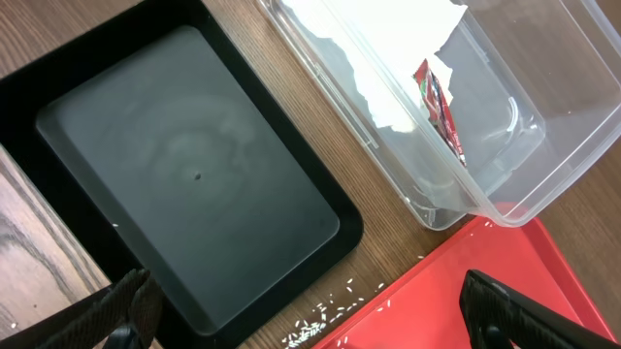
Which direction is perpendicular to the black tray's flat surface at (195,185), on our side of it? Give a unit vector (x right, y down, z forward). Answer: x=0.18, y=-0.09, z=-0.98
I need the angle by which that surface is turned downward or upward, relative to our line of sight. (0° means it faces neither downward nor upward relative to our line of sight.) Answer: upward by 3°
